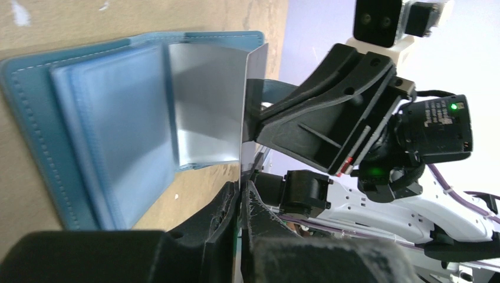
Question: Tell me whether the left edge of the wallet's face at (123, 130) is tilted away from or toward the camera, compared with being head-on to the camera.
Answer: Toward the camera.

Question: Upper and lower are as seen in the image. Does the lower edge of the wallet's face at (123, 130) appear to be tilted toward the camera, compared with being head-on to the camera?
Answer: No.

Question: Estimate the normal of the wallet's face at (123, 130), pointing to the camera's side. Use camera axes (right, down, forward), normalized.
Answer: [0.96, 0.19, -0.22]

